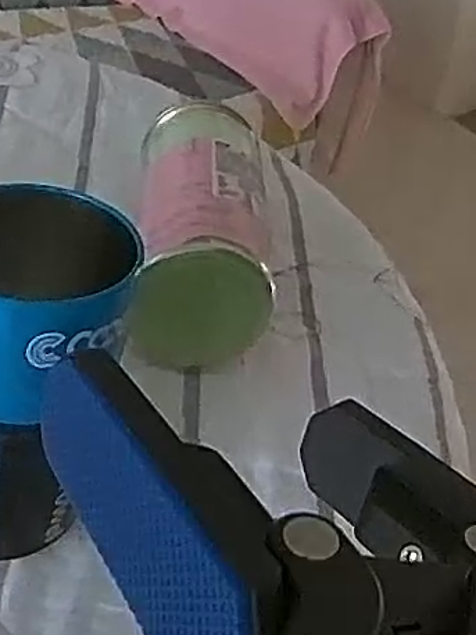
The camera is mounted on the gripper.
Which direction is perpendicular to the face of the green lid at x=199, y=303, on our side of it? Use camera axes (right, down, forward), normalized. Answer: [0.09, 0.62, -0.78]
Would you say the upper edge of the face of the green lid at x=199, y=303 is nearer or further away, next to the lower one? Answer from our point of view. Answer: Nearer.
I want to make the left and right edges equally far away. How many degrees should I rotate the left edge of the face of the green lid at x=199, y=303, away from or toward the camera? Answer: Turn it away from the camera by 4°.
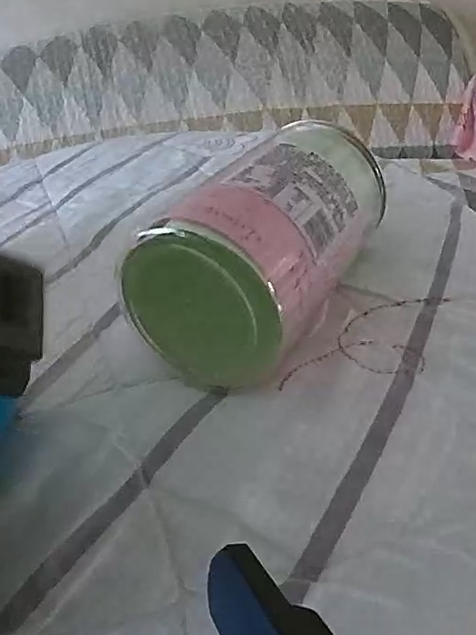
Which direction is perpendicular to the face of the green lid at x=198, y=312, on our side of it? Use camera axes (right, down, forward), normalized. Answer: [-0.44, 0.51, -0.74]
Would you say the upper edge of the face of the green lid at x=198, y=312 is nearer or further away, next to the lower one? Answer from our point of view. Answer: Nearer.
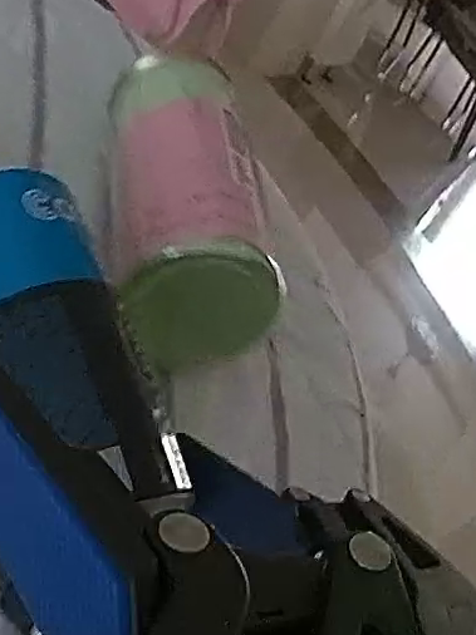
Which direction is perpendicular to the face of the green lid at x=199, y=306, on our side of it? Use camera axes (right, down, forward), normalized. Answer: [0.14, 0.74, -0.66]
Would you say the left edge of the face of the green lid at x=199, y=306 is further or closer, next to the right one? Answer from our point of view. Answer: Closer.
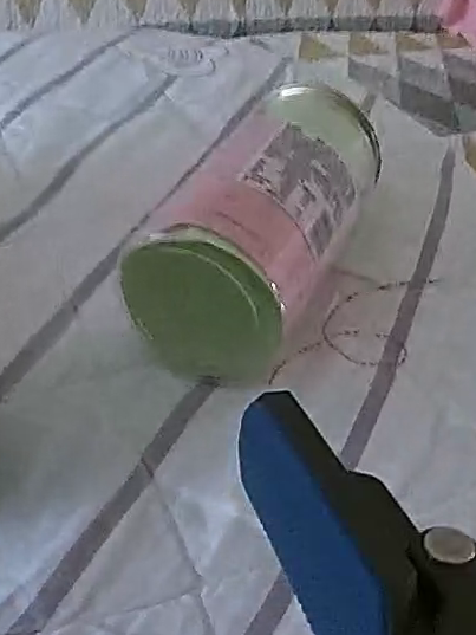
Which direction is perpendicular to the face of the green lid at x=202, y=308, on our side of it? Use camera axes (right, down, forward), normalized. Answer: [-0.38, 0.61, -0.70]
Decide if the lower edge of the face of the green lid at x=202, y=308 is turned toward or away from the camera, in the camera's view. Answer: Away from the camera.
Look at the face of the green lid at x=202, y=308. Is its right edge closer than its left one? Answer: Yes.
